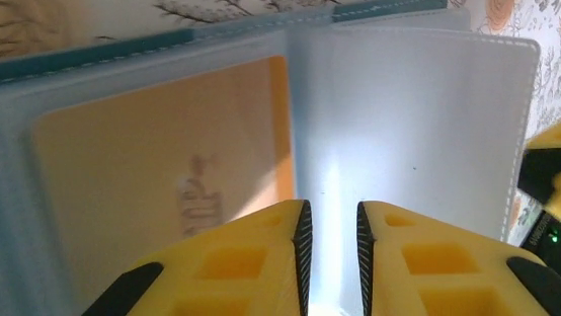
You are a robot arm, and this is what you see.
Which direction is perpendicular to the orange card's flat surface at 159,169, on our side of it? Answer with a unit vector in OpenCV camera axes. [0.56, 0.34, -0.75]
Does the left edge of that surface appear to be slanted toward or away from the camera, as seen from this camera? toward the camera
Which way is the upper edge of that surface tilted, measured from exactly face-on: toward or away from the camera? toward the camera
